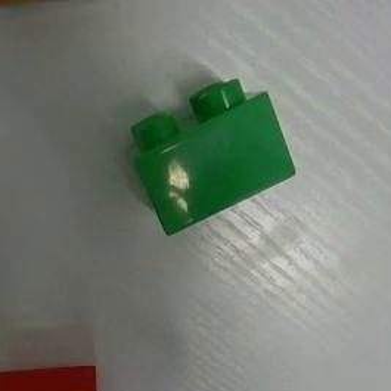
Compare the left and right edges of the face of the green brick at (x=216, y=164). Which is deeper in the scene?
right
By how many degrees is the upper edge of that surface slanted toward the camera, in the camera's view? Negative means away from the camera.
6
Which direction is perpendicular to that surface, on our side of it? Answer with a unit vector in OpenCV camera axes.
x=0.15, y=0.14, z=-0.98
